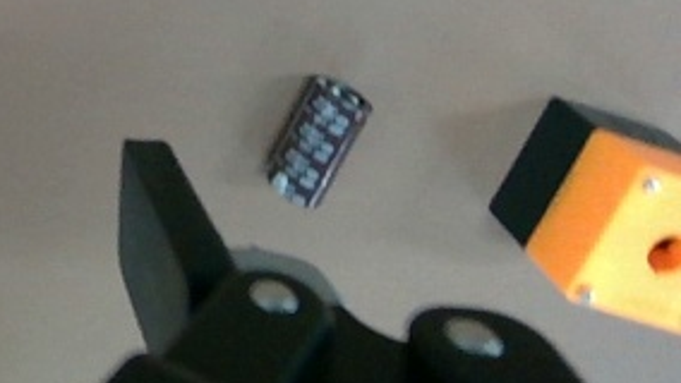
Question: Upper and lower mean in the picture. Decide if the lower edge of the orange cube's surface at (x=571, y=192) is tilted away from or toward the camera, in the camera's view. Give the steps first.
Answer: Normal (right, down, forward): (-0.81, -0.16, -0.56)
Result: Toward

